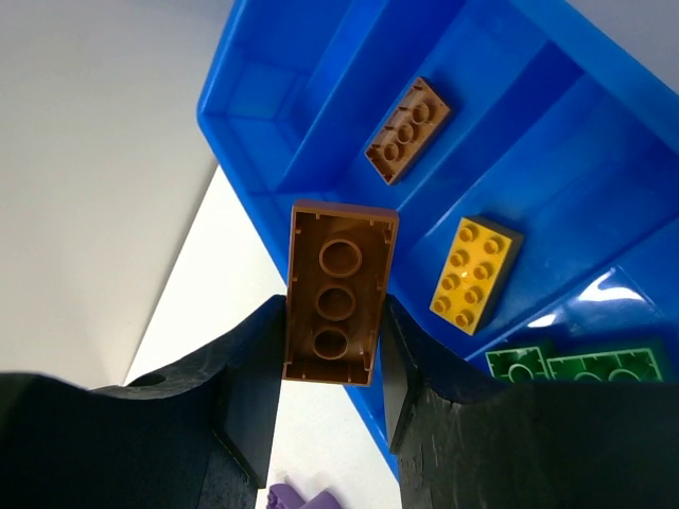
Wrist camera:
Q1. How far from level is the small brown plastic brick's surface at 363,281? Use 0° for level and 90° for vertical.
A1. 43 degrees

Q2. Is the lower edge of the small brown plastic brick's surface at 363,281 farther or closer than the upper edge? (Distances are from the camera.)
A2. farther

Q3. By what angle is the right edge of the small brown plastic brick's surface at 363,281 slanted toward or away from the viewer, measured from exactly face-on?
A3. 1 degree toward

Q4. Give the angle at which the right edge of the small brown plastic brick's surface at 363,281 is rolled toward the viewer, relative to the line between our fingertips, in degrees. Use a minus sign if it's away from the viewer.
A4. 2

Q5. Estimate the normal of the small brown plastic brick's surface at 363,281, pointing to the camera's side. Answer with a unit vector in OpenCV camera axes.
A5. x=-0.06, y=0.37, z=-0.93

